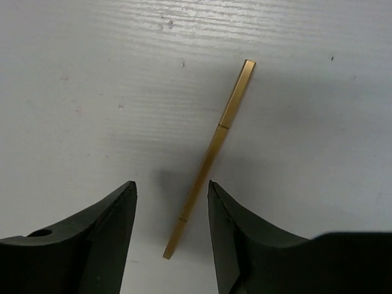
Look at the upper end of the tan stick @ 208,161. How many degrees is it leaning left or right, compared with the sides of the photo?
24 deg right
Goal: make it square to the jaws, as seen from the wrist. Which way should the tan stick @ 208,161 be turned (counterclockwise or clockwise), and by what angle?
turn it 21 deg counterclockwise
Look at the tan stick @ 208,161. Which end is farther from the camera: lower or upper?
lower
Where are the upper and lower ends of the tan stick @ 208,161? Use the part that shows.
252,61 and 165,258
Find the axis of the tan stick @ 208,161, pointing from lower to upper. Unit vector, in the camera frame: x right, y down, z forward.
x=0.36, y=-0.87, z=-0.34
